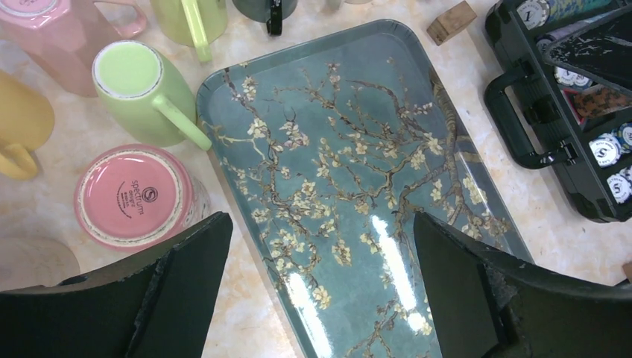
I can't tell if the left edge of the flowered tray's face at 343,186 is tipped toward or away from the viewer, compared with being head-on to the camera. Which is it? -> Toward.
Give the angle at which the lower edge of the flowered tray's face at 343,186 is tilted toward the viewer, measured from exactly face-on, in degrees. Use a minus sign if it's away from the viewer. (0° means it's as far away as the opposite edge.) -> 10
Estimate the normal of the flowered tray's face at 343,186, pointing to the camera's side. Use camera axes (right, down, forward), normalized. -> x=0.17, y=-0.19, z=-0.97
